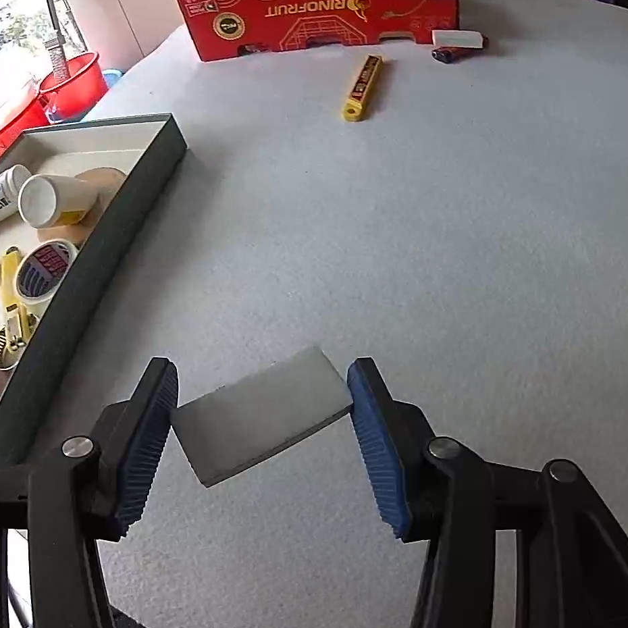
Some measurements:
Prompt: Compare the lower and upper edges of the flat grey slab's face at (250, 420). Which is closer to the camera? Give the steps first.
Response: Normal (right, down, forward): (0.10, -0.60, -0.79)
Result: the lower edge

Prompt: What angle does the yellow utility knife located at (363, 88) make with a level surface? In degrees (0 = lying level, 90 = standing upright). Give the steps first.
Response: Ends: upper (377, 55); lower (348, 122)
Axis, lower to upper (right, down, forward): (0.34, -0.86, 0.38)
Up: (-0.13, -0.47, -0.87)
Result: 2°

